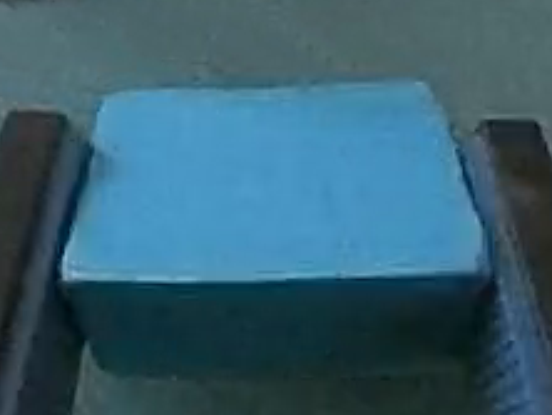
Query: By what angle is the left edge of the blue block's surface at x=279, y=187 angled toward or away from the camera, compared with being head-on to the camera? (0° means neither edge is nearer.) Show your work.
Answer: Normal (right, down, forward): x=-0.02, y=-0.81, z=-0.59
Result: 2 degrees away.
